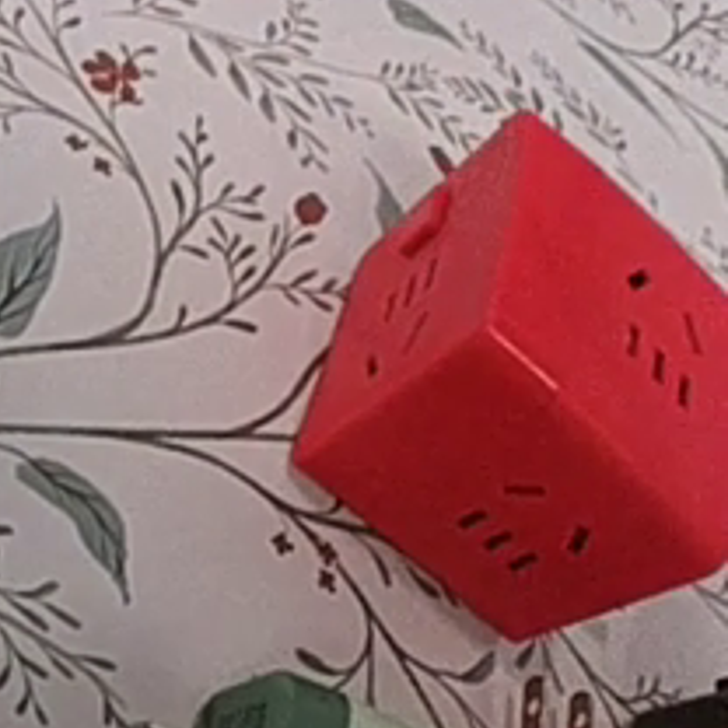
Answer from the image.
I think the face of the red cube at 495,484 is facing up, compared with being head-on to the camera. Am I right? No
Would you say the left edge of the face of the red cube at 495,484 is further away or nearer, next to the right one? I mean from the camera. Further away
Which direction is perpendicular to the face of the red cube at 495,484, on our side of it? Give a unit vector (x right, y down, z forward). [-0.28, 0.69, -0.67]
